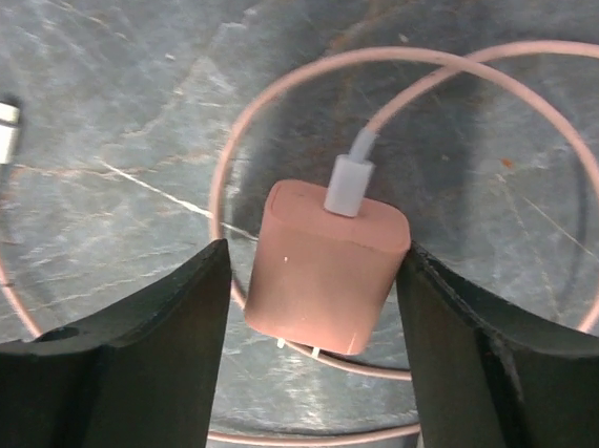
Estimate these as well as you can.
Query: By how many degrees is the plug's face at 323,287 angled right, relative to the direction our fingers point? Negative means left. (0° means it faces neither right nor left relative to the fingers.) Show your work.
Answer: Normal (right, down, forward): (-0.12, 0.47, -0.88)
Fingers: (0.03, -0.81, 0.59)
Result: -5
